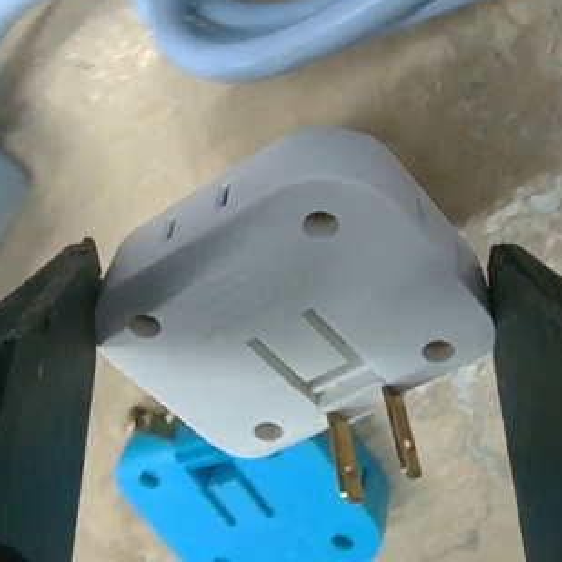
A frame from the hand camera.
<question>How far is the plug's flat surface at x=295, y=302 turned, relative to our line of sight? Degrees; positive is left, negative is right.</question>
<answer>2</answer>
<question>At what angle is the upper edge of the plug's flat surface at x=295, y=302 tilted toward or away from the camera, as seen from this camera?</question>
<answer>Toward the camera by 46 degrees.</answer>
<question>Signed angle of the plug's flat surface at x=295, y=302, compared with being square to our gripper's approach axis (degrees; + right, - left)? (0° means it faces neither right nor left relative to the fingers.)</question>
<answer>-1</answer>
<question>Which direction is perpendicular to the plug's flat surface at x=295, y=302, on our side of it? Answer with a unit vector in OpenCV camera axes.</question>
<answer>x=-0.04, y=0.70, z=-0.72</answer>
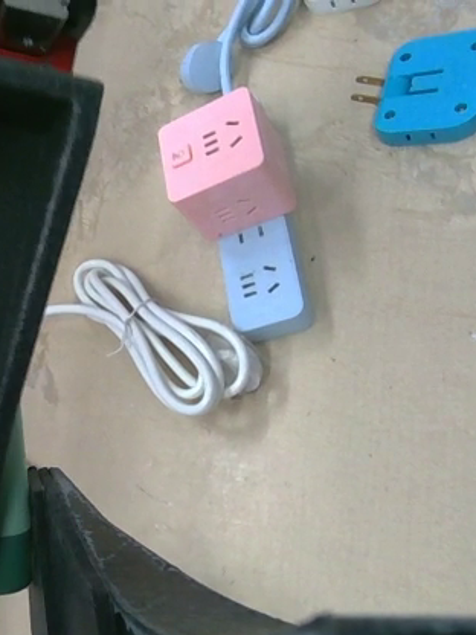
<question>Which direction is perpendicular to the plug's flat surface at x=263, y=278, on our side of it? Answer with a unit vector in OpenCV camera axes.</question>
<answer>x=-0.35, y=-0.34, z=-0.87</answer>
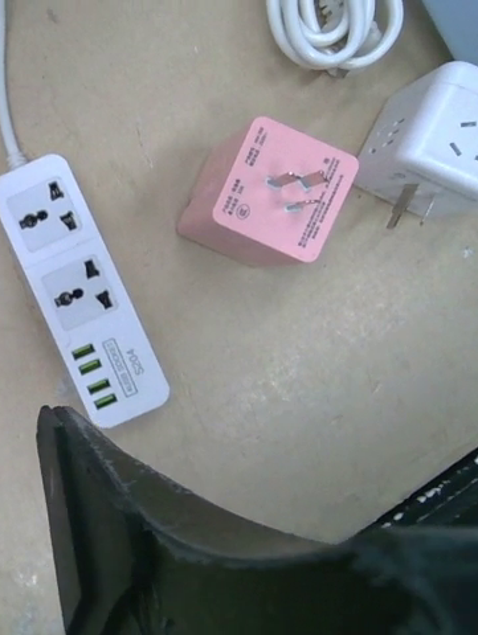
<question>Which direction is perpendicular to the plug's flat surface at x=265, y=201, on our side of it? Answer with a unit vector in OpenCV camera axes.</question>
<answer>x=0.38, y=0.03, z=-0.93</answer>
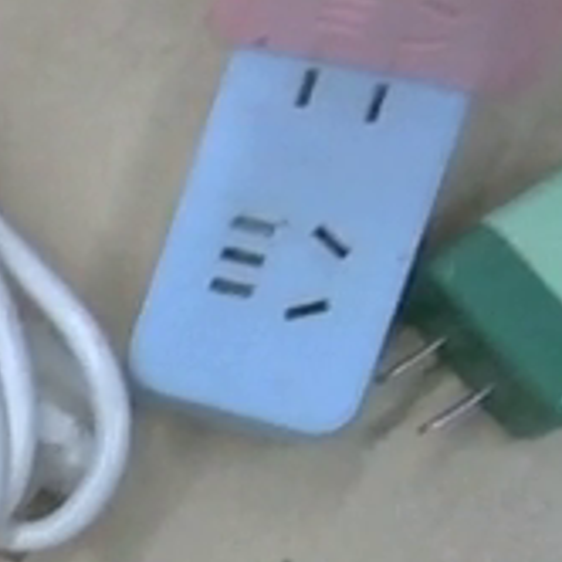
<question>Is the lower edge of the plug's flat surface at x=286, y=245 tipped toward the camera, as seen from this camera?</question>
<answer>Yes.</answer>
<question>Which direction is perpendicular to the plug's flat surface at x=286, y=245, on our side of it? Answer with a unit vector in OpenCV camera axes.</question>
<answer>x=0.17, y=-0.23, z=-0.96</answer>
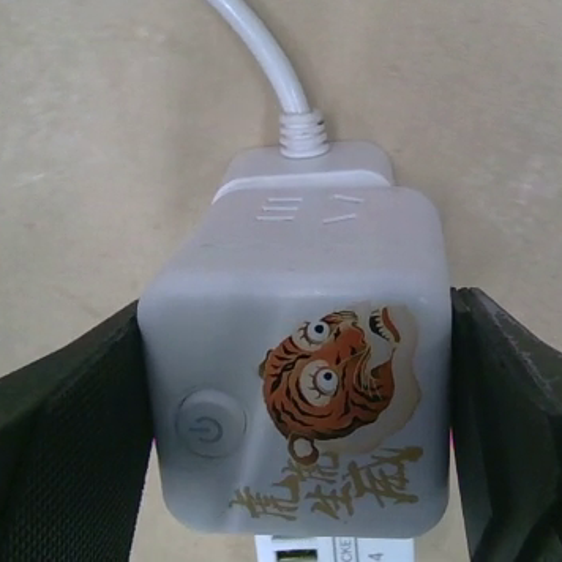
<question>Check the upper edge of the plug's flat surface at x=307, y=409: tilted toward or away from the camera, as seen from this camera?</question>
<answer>Toward the camera.</answer>
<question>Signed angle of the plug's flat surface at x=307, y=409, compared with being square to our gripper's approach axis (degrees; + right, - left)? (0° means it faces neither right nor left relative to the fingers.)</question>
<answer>-3</answer>
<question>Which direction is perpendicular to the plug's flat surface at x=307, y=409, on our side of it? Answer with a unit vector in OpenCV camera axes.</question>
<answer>x=-0.13, y=0.29, z=-0.95</answer>
